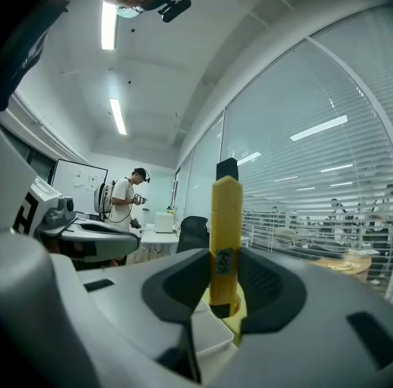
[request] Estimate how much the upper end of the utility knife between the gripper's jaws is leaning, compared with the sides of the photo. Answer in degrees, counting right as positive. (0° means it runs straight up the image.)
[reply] 2
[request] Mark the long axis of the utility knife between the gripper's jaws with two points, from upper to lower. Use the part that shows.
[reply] <228, 158> and <221, 317>
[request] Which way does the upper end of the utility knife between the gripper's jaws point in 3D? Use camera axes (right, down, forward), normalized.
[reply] x=0.05, y=-1.00, z=0.05
